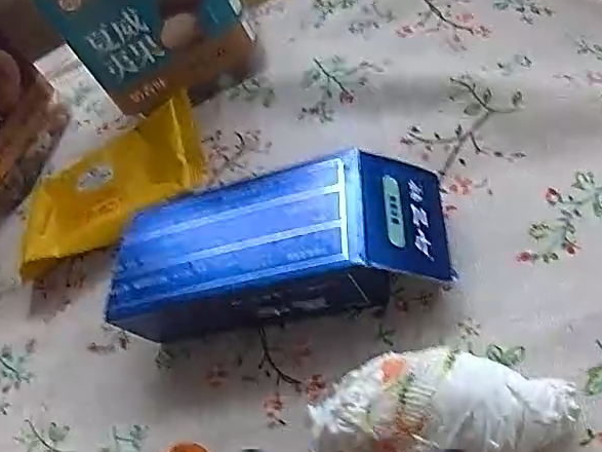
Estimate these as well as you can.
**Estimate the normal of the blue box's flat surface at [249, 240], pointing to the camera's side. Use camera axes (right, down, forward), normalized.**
(-0.35, -0.57, -0.75)

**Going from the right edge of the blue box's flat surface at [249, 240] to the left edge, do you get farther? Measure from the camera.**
Yes.

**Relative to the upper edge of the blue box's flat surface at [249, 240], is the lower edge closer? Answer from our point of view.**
Yes.

